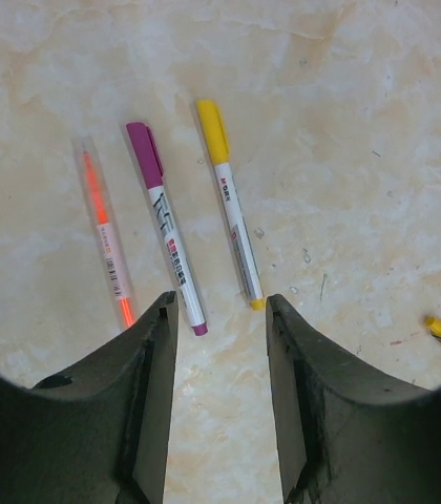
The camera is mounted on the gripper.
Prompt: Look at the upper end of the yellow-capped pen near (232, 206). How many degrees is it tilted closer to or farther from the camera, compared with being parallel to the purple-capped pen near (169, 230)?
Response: 1 degree farther from the camera

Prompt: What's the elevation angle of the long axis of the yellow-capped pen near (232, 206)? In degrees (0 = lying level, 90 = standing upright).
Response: 0 degrees

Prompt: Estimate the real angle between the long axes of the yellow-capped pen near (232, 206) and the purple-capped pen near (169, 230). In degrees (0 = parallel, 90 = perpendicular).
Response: 2 degrees

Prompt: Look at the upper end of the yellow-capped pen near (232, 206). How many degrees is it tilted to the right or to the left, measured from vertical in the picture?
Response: 14 degrees to the left

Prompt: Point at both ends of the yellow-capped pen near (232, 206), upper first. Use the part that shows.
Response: (205, 98) and (257, 310)

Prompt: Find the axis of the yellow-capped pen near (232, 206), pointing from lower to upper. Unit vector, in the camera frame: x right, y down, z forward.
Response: (-0.24, -0.97, -0.09)

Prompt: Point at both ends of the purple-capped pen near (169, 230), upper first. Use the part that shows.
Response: (135, 121) and (201, 335)

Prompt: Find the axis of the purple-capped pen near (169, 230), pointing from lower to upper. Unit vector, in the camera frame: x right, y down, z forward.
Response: (-0.28, -0.95, -0.09)

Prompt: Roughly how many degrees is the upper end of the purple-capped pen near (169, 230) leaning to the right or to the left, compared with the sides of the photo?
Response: 17 degrees to the left

